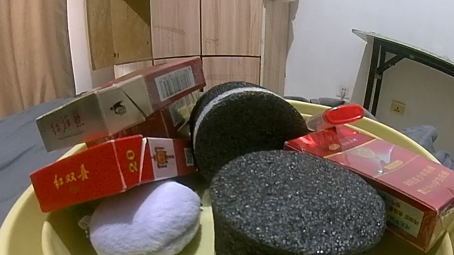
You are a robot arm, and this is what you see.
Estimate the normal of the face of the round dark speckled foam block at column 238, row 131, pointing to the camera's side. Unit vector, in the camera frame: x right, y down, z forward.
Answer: [0.11, 0.10, -0.99]
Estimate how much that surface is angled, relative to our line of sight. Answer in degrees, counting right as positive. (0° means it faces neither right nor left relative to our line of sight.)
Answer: 8
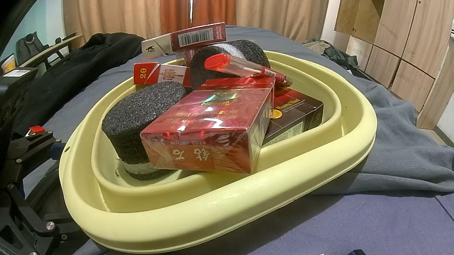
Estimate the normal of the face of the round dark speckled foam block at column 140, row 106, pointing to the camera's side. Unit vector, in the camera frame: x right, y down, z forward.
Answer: [-0.09, -0.79, -0.61]
